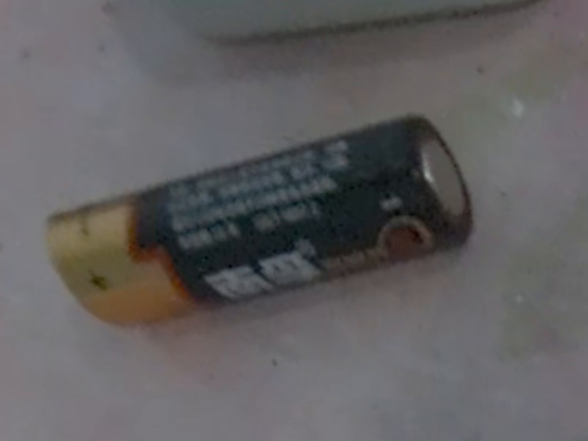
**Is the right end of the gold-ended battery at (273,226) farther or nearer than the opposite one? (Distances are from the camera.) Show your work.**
Ends: right (461,172); left (66,287)
Axis, left to right (right, down, forward): x=0.80, y=-0.32, z=-0.50
Result: Nearer

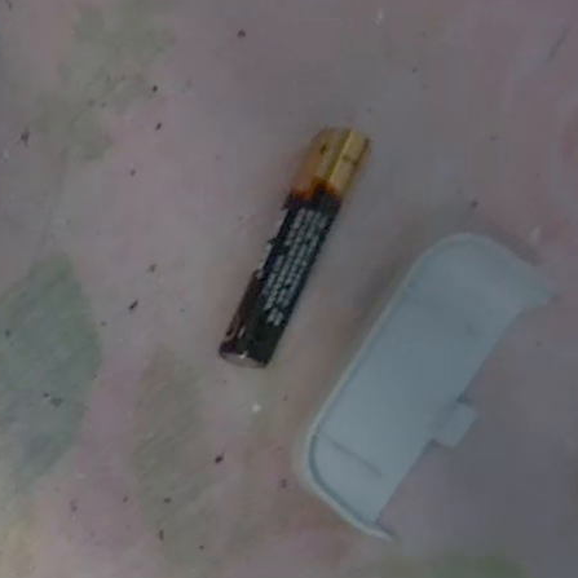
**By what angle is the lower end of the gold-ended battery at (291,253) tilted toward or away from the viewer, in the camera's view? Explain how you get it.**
Ends: lower (240,364); upper (348,128)
Axis, upper to lower (right, down, forward): x=-0.32, y=0.90, z=-0.29
Result: Toward by 18 degrees

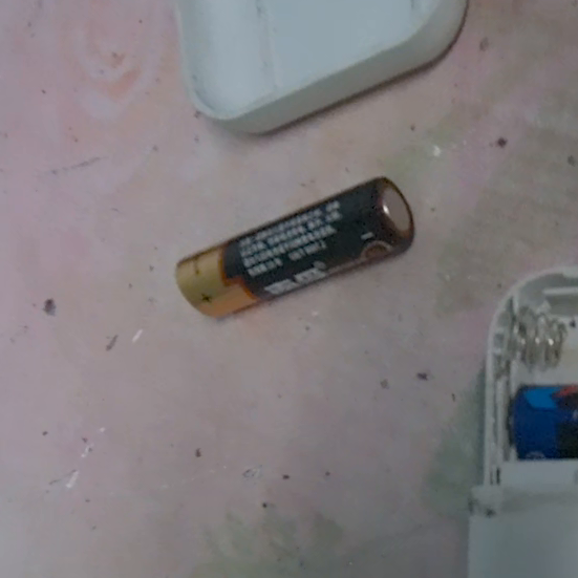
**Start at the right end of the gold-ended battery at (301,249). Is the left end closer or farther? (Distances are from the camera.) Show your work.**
Ends: left (184,296); right (409,206)
Axis, right to left (right, down, forward): x=-0.73, y=0.33, z=0.60
Result: Farther

